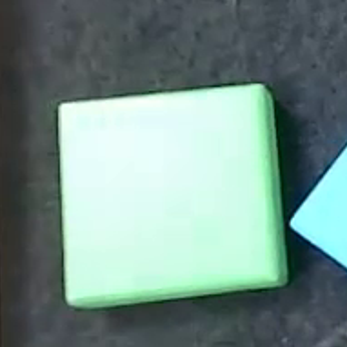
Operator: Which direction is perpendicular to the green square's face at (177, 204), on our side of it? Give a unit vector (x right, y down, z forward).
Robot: (-0.34, -0.19, -0.92)
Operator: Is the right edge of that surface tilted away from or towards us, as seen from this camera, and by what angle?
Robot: Towards us by 20°
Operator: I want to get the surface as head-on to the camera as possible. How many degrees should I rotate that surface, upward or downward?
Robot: Turn it downward by 9°
